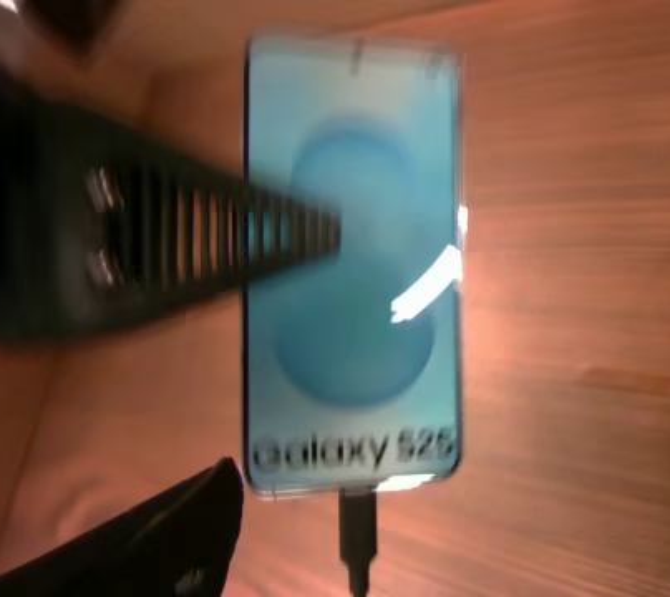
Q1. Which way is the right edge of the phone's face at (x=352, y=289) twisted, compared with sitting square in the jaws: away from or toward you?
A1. Away from me.

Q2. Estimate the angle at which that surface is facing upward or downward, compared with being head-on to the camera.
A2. Upward by 4°.

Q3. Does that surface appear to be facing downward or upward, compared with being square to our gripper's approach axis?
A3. Upward.

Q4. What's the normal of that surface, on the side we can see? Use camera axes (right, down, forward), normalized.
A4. [-0.02, -0.05, -1.00]

